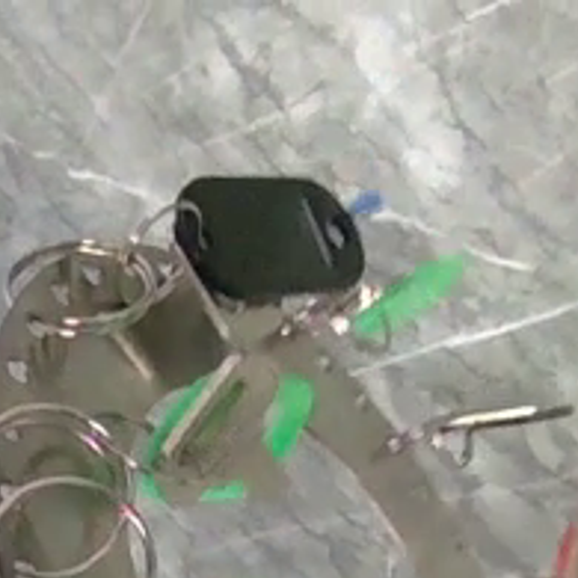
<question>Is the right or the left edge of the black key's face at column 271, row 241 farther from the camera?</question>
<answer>the right edge</answer>
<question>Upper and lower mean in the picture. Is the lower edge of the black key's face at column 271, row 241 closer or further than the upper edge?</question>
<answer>closer</answer>
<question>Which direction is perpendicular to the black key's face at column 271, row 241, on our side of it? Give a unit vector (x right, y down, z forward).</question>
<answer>[0.68, -0.48, -0.55]</answer>
